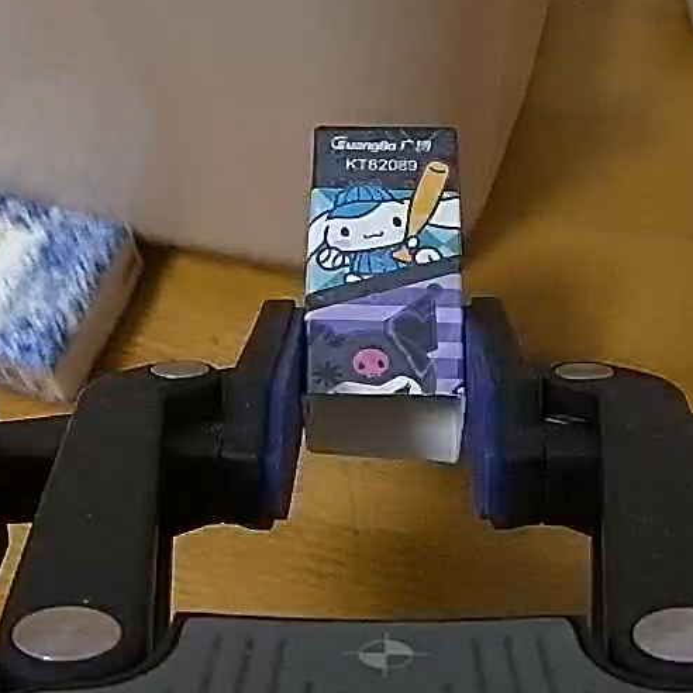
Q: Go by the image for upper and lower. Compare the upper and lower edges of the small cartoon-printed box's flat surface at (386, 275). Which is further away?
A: the upper edge
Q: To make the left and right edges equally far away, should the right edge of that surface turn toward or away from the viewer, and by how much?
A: turn it away from the viewer by 2 degrees
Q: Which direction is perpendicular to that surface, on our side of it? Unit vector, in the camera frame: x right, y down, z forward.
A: (-0.06, -0.46, -0.88)
